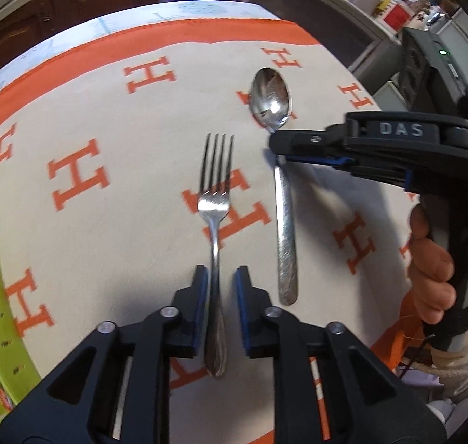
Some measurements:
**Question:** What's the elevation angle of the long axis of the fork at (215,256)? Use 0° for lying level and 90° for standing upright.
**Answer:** 1 degree

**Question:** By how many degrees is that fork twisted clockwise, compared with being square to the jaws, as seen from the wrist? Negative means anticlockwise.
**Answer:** -1

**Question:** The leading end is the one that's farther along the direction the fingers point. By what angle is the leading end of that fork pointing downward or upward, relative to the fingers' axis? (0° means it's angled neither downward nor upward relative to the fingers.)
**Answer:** Up by 59 degrees

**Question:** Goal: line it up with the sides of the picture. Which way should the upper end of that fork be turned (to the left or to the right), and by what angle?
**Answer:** 0 degrees

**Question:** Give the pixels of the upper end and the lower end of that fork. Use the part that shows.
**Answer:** (215,133) and (216,377)

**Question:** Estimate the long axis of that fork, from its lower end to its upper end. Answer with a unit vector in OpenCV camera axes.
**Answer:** (-0.02, -0.97, 0.24)

